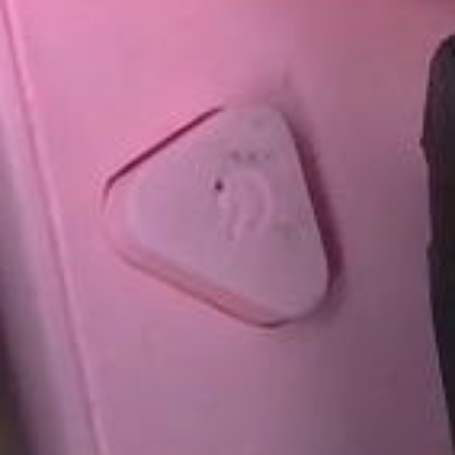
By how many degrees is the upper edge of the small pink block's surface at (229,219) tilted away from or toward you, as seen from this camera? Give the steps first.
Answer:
Normal (right, down, forward): (0.39, -0.11, -0.91)
Result: 7 deg away from me
